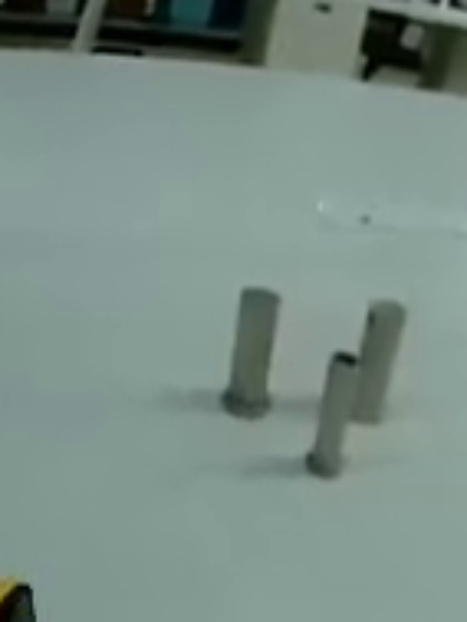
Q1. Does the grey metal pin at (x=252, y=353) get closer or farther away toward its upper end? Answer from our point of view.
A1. Closer.

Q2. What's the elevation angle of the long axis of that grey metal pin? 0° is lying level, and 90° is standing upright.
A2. 88°.

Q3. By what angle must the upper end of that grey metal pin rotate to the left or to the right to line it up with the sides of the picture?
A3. Turn it 9° left.

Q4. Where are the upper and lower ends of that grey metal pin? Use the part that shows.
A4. (x=263, y=288) and (x=243, y=418)

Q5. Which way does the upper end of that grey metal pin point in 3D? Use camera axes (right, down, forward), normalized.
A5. (0.12, -0.86, -0.50)

